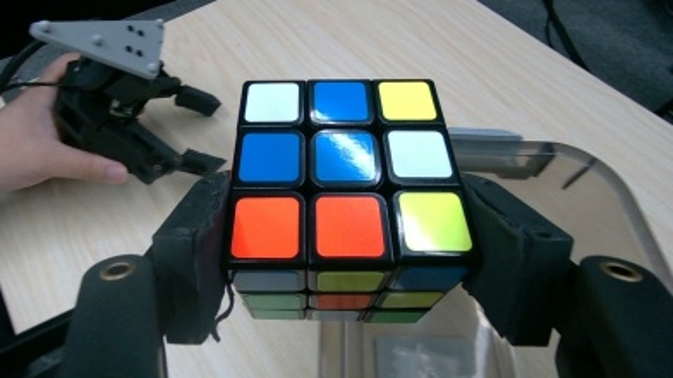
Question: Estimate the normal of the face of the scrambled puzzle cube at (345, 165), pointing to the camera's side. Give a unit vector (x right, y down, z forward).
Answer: [0.07, -0.50, -0.87]

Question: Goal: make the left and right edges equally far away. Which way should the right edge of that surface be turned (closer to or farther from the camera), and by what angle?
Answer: Turn it closer to the camera by 6°

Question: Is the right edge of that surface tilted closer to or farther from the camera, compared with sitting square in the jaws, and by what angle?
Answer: 0°

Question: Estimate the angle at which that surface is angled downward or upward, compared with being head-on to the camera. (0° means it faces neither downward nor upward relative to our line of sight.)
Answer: Upward by 33°

